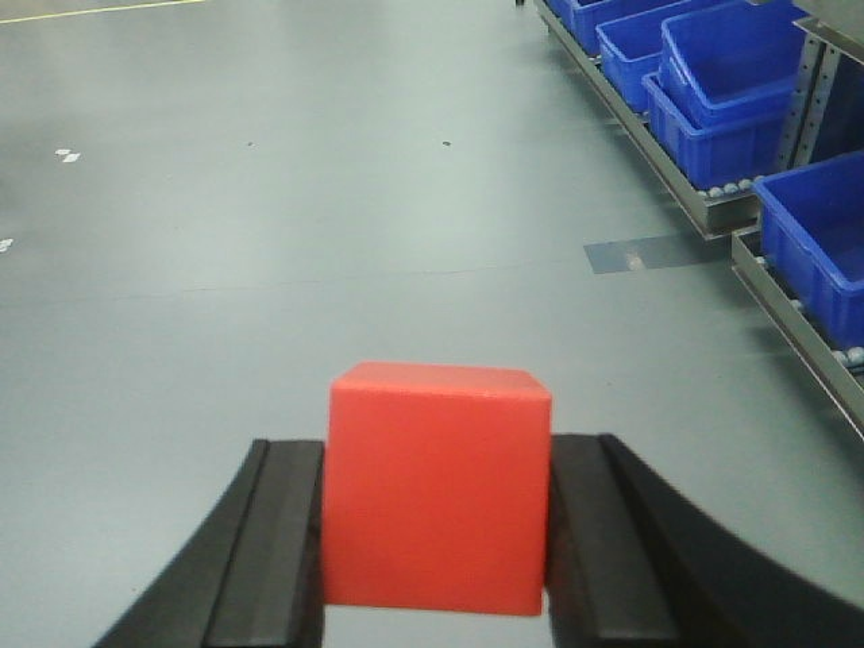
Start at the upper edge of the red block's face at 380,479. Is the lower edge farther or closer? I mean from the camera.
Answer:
Farther.
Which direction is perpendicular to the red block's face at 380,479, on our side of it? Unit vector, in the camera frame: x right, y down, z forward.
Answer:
[0.00, 0.21, -0.98]
